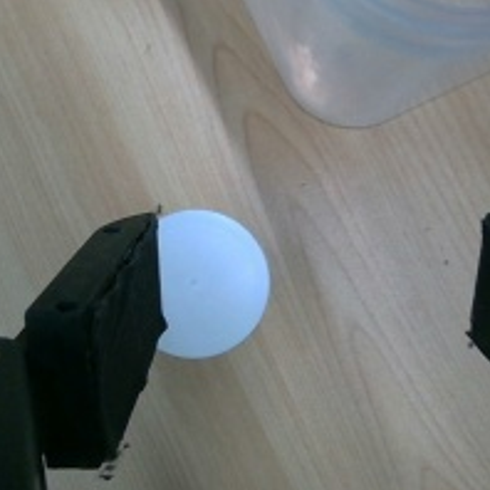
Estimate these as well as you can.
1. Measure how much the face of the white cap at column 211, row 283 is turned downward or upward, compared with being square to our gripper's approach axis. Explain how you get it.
Normal (right, down, forward): (-0.05, -0.03, -1.00)
Fingers: (0.04, -0.36, 0.93)
Result: 23° upward.
